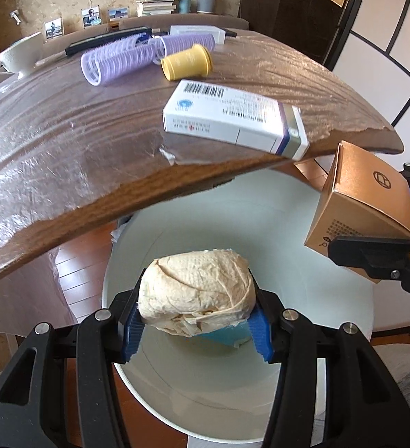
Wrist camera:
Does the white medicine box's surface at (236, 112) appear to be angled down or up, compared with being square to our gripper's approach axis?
Up
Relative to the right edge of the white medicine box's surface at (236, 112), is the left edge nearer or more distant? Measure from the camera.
Nearer
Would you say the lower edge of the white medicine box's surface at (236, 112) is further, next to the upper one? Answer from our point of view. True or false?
False
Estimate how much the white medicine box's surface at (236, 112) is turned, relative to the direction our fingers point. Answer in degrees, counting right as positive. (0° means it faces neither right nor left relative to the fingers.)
4
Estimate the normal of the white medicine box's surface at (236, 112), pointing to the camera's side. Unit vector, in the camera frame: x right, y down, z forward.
(0.11, -0.42, -0.90)
